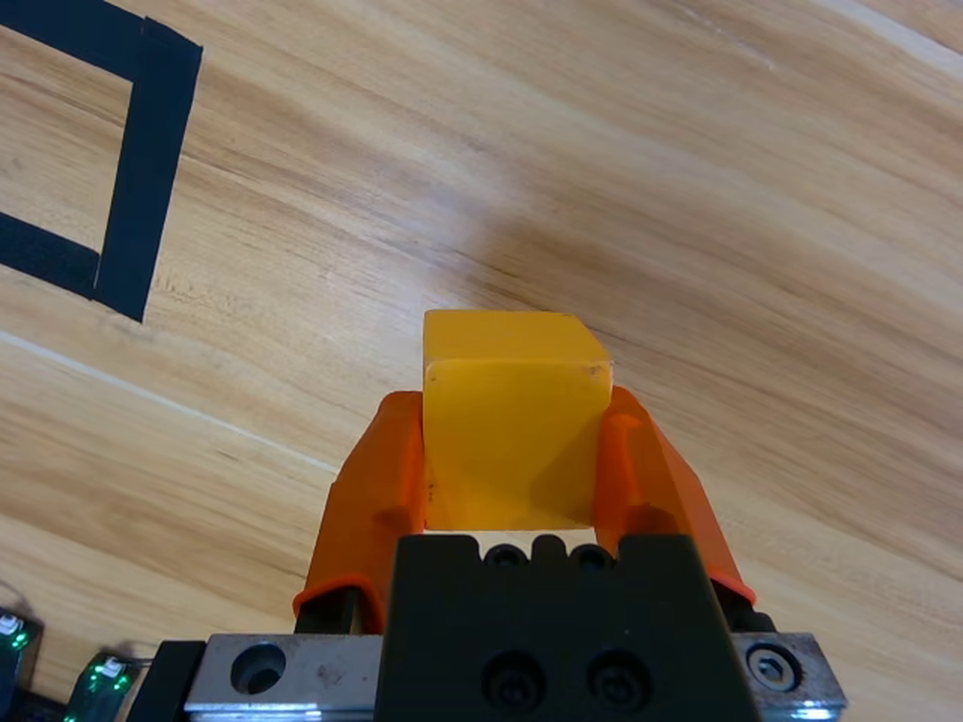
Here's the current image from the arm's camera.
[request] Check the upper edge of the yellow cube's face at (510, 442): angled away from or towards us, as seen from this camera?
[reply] Towards
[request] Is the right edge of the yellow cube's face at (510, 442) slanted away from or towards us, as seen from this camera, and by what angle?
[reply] Away by 6 deg
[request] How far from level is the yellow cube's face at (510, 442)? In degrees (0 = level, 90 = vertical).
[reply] 7 deg
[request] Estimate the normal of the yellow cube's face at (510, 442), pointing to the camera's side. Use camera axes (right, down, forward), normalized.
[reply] x=0.05, y=0.34, z=-0.94
